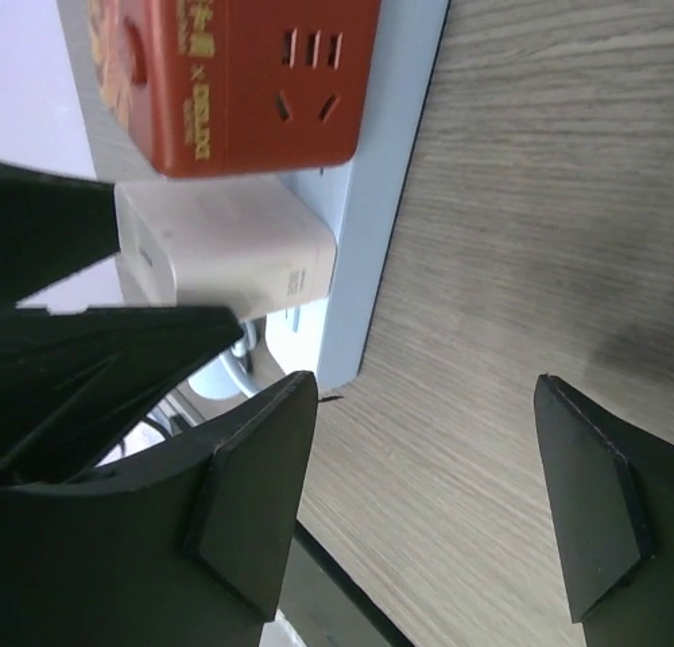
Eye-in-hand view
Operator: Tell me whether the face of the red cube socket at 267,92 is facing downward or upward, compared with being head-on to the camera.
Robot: downward
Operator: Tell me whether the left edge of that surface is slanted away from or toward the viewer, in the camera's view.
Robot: toward the viewer
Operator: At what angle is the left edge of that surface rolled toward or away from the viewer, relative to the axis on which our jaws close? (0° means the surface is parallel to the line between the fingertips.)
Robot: toward the viewer by 36°
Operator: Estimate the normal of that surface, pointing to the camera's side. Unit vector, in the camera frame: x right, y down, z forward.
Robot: [0.47, 0.61, -0.64]
